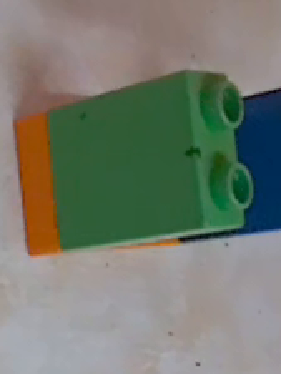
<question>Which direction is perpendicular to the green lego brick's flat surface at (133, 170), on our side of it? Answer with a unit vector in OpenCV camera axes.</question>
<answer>(-0.60, 0.05, -0.80)</answer>
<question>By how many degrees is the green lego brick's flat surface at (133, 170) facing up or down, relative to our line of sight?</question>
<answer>Down by 3 degrees</answer>
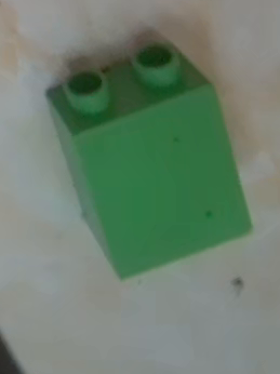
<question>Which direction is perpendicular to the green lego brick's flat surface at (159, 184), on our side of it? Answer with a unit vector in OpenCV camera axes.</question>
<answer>(0.41, 0.59, -0.70)</answer>
